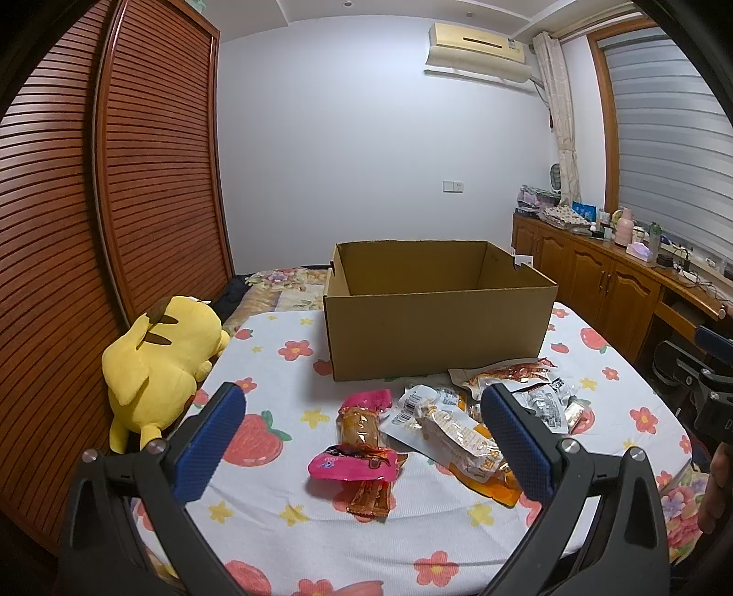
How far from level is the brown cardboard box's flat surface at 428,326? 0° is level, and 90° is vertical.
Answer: 87°
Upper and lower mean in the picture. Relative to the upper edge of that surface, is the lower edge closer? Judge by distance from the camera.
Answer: No
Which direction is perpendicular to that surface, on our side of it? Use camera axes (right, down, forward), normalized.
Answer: [0.06, 0.46, -0.88]
